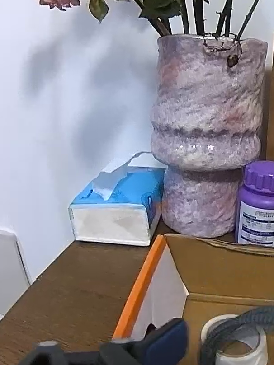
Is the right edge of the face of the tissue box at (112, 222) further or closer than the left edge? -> closer
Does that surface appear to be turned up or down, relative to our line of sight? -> down
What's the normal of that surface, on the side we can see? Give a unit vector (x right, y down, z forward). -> x=-0.26, y=0.35, z=-0.90
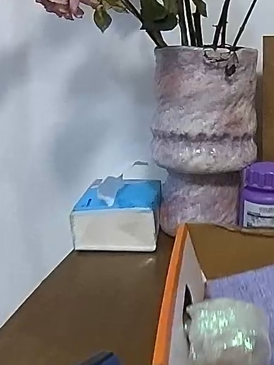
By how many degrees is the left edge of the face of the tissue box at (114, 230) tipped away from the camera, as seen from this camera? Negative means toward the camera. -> 9
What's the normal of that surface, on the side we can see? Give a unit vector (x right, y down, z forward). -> x=-0.10, y=0.26, z=-0.96
